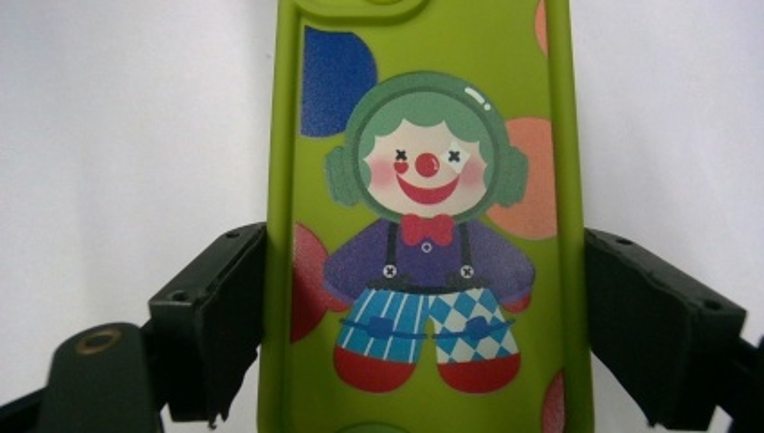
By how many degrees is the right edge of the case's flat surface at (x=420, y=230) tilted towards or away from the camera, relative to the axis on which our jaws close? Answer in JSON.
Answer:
{"direction": "towards", "degrees": 2}
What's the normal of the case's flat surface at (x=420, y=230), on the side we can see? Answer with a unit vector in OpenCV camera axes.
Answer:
(-0.03, -0.14, -0.99)
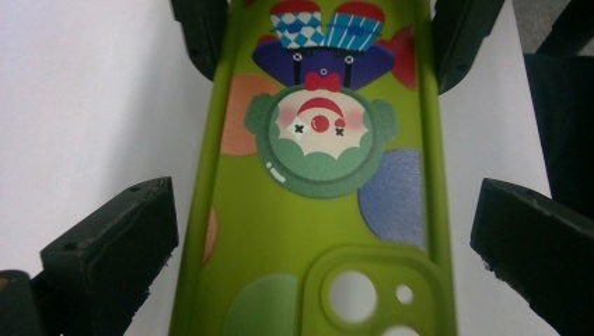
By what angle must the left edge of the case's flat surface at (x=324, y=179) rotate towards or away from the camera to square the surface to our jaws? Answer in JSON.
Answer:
{"turn": "towards", "degrees": 1}
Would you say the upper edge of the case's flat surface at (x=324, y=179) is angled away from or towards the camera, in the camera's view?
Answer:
Away.
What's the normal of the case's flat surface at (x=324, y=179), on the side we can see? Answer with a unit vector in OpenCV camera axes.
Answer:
(-0.01, -0.30, -0.95)
